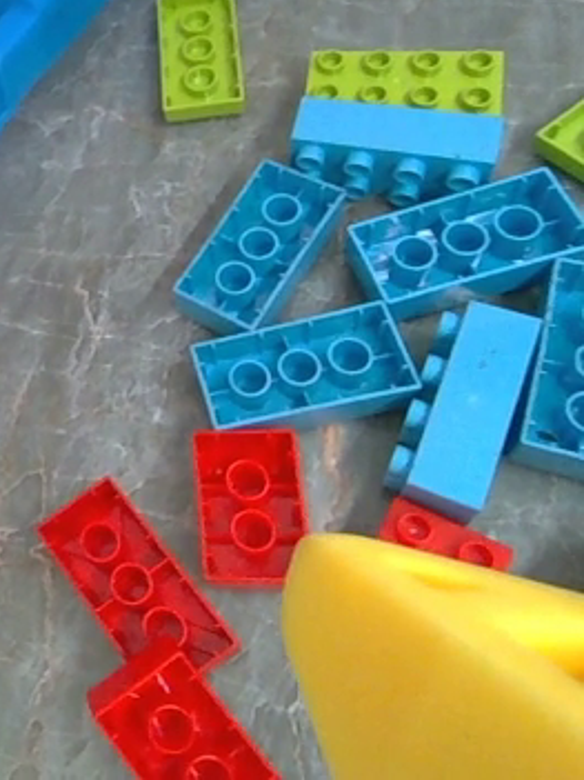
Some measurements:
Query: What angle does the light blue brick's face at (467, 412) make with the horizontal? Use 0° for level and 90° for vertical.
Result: 2°
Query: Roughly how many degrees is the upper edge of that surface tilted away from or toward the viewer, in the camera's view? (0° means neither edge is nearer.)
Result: away by 17°
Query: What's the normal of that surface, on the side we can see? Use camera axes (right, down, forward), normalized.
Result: x=0.01, y=-0.31, z=-0.95
